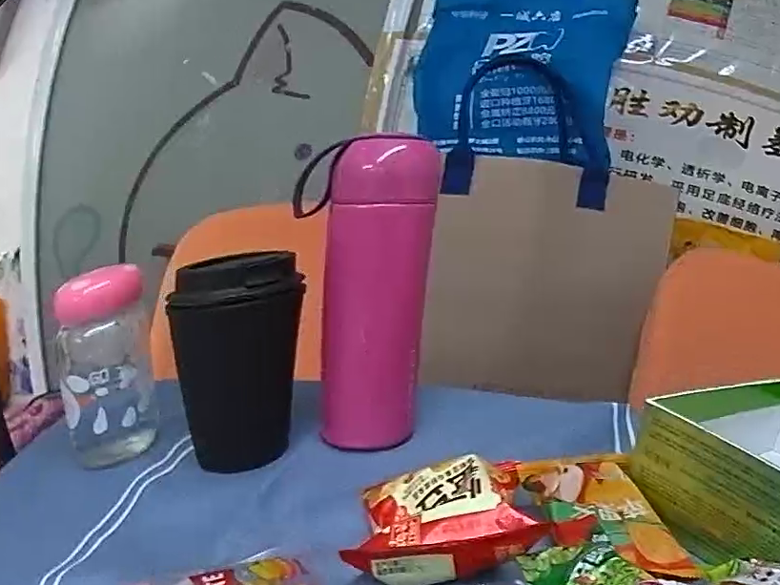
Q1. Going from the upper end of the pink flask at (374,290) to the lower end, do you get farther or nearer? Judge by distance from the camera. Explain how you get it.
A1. Ends: lower (368,449); upper (393,134)
Axis, upper to lower (right, down, forward): (-0.04, 0.98, 0.17)
Result: farther

